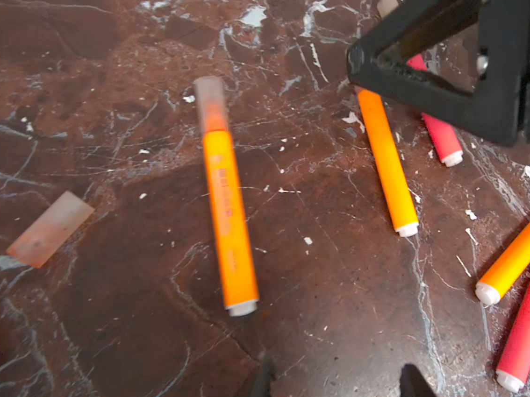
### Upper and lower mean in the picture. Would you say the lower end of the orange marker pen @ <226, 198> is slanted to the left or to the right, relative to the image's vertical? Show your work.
Ends: lower <244, 314>; upper <206, 76>
Result: to the right

